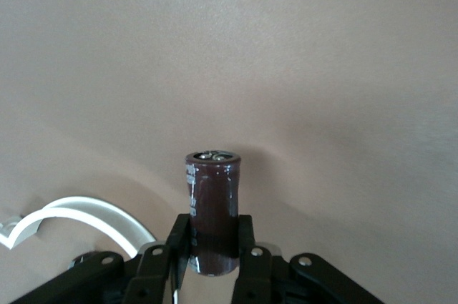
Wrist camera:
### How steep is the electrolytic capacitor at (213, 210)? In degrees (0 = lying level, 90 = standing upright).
5°

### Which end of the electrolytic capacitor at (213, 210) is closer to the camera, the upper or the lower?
upper

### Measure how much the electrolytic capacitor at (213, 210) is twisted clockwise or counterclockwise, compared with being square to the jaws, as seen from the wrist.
0°

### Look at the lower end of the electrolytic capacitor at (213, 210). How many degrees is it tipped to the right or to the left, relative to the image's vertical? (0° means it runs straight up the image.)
2° right

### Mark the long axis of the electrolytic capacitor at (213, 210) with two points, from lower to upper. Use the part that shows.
(215, 276) and (211, 150)

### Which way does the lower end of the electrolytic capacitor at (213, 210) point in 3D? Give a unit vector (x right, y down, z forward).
x=0.02, y=0.98, z=0.19

